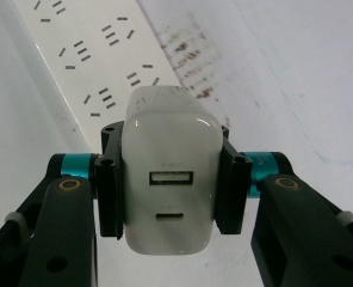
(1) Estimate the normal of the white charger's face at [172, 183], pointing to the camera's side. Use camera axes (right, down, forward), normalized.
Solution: x=0.17, y=0.29, z=-0.94
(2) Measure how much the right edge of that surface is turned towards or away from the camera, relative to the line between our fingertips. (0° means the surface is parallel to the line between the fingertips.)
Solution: 1 degree away
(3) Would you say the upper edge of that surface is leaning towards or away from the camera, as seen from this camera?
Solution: towards
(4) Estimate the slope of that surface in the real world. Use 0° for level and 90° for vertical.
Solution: 15 degrees
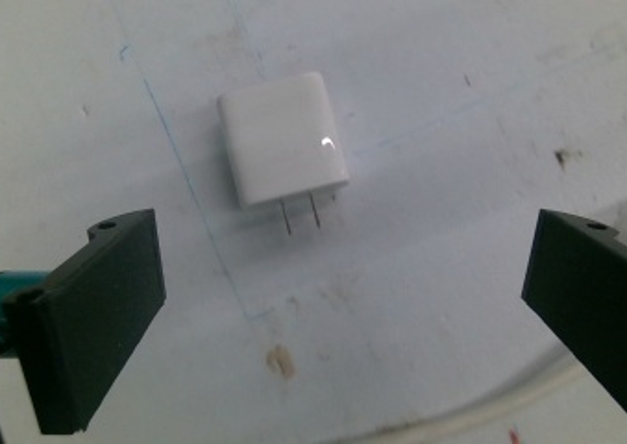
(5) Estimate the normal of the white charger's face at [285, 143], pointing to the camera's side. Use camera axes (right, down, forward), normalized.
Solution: x=0.03, y=-0.08, z=-1.00
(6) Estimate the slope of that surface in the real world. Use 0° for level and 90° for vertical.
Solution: 1 degree
